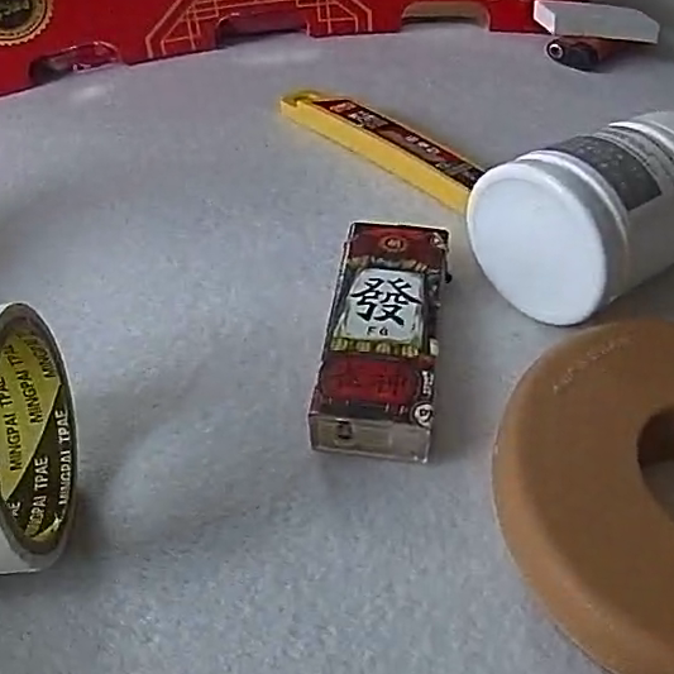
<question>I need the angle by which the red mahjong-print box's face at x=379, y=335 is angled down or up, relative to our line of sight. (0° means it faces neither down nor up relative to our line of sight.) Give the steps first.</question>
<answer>Normal (right, down, forward): (-0.02, -0.72, -0.69)
Result: 46° up</answer>
